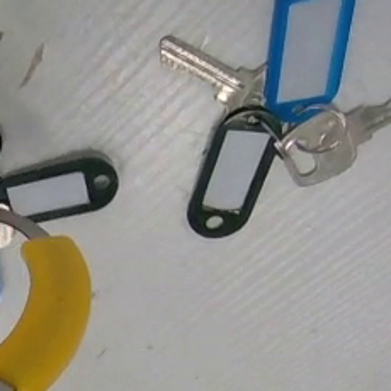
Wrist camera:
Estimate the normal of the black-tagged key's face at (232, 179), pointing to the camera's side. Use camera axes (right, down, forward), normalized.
(0.08, 0.40, -0.91)

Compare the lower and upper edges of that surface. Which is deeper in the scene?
Lower.

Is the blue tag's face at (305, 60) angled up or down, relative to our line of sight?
Down.

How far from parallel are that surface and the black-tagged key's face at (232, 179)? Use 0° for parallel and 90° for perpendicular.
6°.

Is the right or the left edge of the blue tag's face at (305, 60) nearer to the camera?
Left.

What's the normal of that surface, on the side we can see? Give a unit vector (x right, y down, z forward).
(0.16, 0.33, -0.93)

